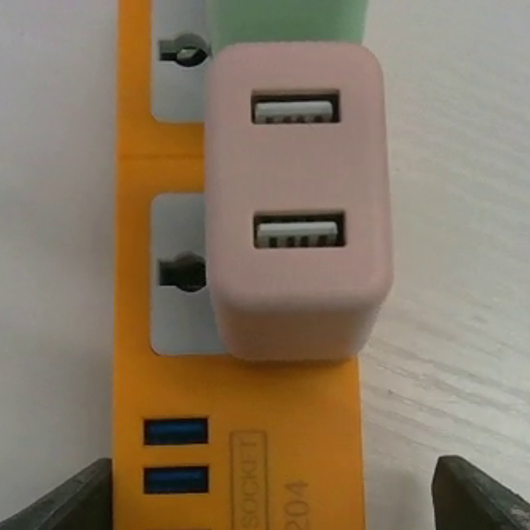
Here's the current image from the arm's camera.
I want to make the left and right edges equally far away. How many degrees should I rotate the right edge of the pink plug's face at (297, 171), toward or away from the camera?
turn it 4° away from the camera
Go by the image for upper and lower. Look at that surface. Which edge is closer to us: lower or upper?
lower
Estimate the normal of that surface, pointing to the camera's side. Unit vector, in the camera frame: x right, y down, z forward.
x=-0.11, y=-0.34, z=-0.93
